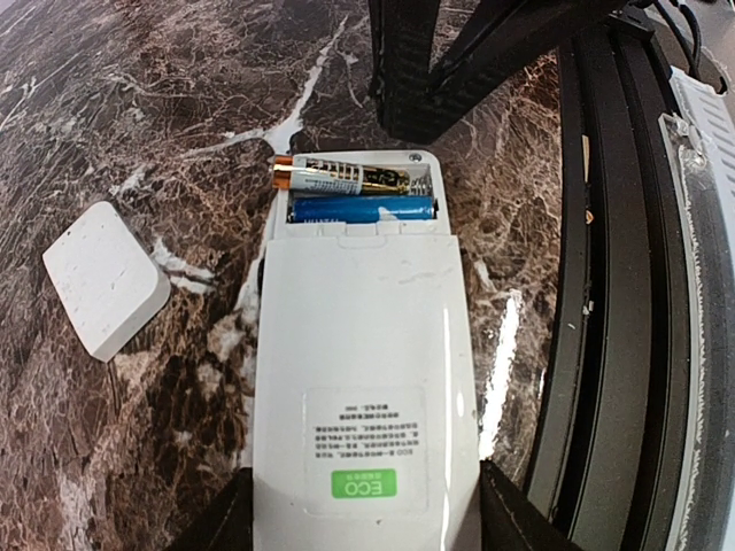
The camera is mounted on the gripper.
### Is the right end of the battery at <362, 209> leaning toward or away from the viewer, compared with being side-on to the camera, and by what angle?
toward by 2°

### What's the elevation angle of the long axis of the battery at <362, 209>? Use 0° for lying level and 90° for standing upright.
1°

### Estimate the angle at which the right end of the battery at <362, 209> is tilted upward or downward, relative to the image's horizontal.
up by 1°

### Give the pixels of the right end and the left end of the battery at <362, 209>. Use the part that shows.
<434, 208> and <289, 211>

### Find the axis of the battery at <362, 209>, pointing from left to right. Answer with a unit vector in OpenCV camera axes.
(1.00, -0.02, -0.02)

